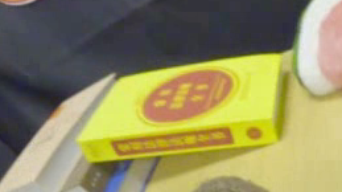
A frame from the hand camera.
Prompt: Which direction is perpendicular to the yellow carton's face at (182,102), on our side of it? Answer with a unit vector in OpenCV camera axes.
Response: x=-0.33, y=-0.78, z=-0.52

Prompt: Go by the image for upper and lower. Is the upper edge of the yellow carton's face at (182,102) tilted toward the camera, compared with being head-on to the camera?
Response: No.

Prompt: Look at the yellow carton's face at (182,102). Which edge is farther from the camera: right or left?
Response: The left edge.

